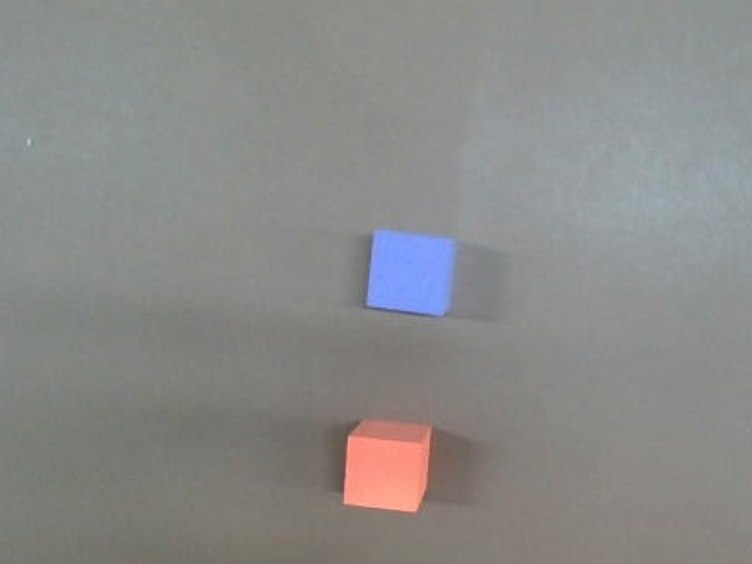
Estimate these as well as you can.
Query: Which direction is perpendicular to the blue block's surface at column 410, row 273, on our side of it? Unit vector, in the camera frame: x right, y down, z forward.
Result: [-0.25, 0.08, -0.97]
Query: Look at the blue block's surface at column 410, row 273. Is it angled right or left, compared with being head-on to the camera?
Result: Left
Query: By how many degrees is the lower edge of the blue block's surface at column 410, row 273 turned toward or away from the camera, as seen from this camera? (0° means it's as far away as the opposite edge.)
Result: Away by 4 degrees
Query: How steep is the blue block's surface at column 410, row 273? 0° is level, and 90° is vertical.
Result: 2 degrees
